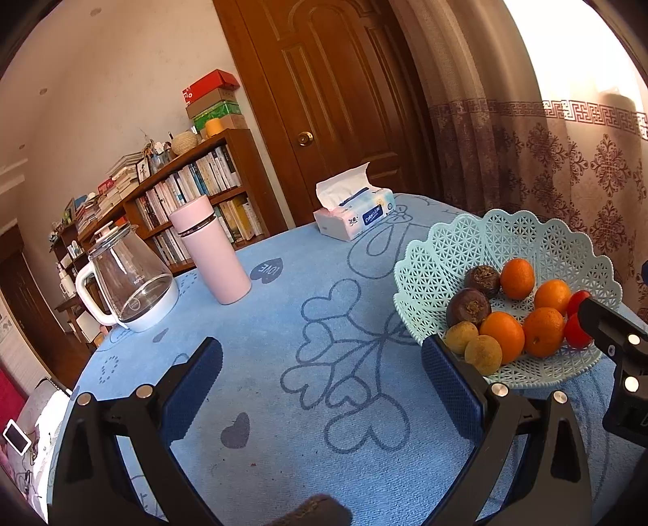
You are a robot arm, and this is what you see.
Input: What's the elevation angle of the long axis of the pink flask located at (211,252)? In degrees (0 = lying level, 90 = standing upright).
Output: 88°
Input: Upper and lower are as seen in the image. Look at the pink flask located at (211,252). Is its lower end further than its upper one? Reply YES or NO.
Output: YES
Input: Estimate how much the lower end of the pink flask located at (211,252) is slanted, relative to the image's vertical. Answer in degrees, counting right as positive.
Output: 27
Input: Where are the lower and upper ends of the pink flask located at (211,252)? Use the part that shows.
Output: (237,300) and (187,203)
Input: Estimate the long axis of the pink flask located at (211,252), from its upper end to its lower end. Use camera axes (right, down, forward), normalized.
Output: [0.28, 0.83, 0.48]
